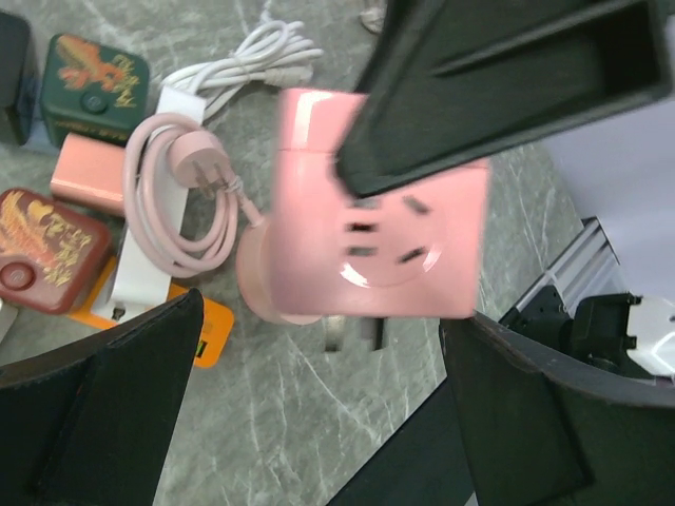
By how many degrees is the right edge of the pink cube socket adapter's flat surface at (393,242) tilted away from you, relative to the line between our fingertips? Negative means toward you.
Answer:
7
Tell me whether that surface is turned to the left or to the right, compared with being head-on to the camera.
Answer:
Right
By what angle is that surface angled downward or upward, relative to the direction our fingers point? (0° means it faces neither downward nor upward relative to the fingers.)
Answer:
Up by 39°
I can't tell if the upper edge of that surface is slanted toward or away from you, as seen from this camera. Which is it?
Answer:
Toward
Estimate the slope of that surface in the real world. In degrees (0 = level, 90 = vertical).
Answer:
31°
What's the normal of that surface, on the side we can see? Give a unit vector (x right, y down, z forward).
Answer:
x=0.12, y=0.19, z=-0.97
